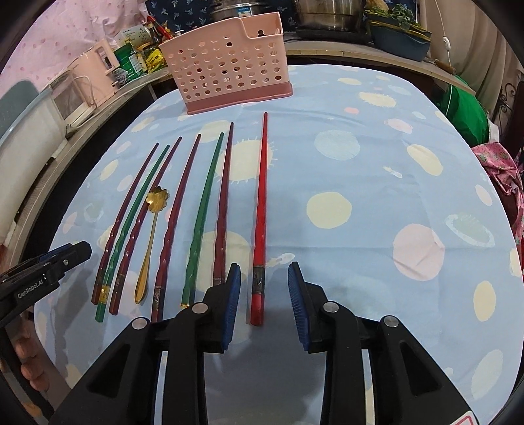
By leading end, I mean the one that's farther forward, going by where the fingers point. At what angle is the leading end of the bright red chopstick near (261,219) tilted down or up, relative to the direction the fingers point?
Up by 43 degrees.

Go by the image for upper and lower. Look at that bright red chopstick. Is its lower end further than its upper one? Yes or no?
No.

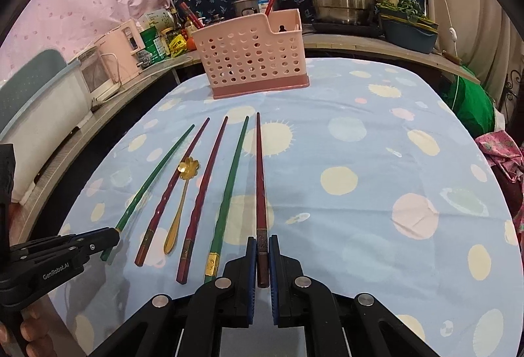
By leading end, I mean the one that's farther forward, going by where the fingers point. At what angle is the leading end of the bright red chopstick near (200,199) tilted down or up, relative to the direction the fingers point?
Up by 37 degrees.

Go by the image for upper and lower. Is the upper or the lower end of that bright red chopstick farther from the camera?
The upper end.

